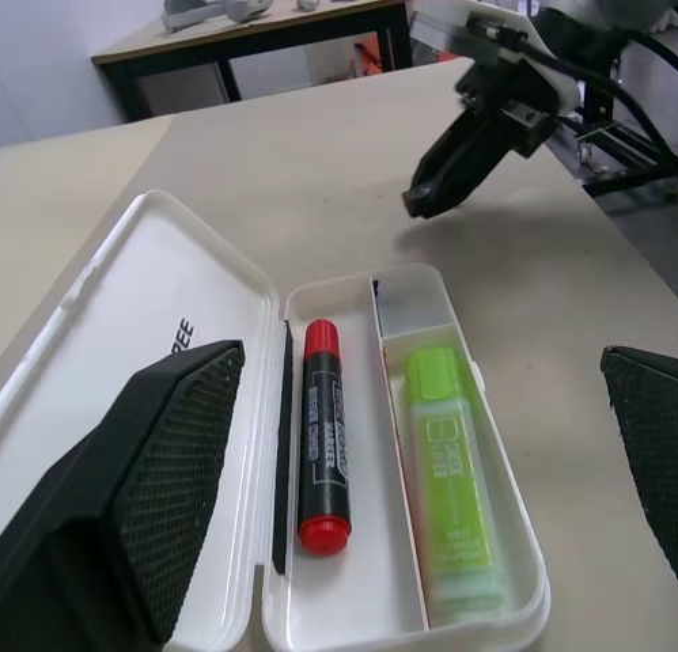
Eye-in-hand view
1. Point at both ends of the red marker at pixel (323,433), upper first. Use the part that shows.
(321,319) and (325,555)
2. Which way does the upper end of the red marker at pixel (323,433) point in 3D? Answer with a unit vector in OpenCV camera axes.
[-0.03, -0.60, 0.80]
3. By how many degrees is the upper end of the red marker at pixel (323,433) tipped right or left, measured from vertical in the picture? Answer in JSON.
{"direction": "left", "degrees": 1}
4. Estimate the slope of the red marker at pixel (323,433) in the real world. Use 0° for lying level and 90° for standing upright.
1°
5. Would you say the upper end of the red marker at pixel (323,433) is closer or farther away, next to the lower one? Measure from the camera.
Farther away
